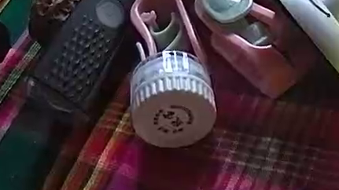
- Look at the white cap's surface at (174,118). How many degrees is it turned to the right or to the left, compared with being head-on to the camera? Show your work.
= Normal (right, down, forward): x=0.03, y=0.70, z=-0.71
Result: 4 deg right
